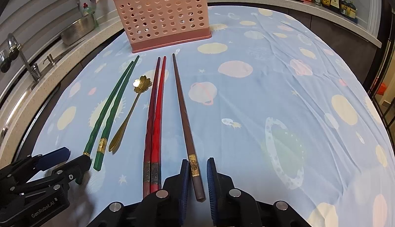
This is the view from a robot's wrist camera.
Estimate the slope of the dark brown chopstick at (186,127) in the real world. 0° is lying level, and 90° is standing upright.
0°
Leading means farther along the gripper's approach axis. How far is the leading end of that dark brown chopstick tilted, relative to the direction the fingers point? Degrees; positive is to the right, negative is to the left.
-14
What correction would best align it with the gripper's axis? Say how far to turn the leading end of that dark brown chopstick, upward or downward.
turn it 37° down
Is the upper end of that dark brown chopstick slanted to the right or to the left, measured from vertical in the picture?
left
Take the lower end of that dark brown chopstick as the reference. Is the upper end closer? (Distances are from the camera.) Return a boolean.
false
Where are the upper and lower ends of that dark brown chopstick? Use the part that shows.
(173,53) and (201,201)
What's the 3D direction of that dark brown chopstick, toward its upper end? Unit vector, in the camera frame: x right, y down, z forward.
(-0.19, -0.72, 0.67)
